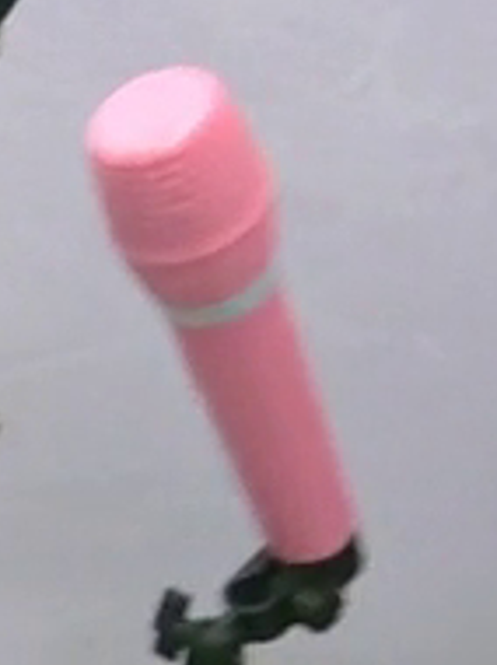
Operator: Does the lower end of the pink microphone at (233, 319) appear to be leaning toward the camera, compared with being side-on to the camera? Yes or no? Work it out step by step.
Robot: Ends: lower (327, 561); upper (138, 76)
Axis, upper to lower (right, down, forward): [0.24, 0.62, 0.74]
Result: No
